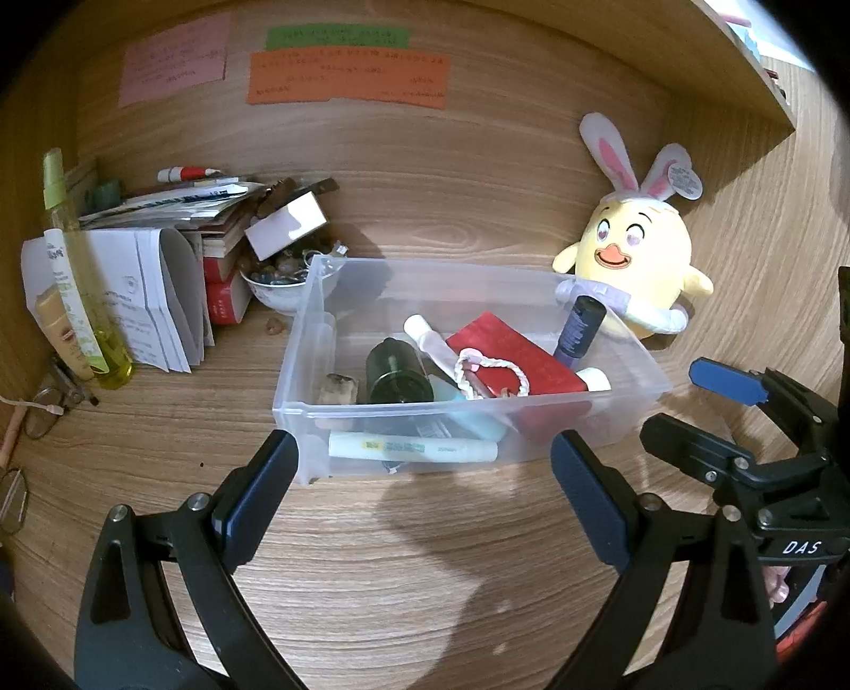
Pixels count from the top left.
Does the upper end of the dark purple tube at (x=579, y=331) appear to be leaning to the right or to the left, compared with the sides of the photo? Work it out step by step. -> Ends: upper (x=594, y=299); lower (x=562, y=364)
Result: to the right
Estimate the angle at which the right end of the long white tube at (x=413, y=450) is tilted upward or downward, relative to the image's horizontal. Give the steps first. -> Ends: right (x=498, y=452); left (x=328, y=443)
Result: downward by 3 degrees
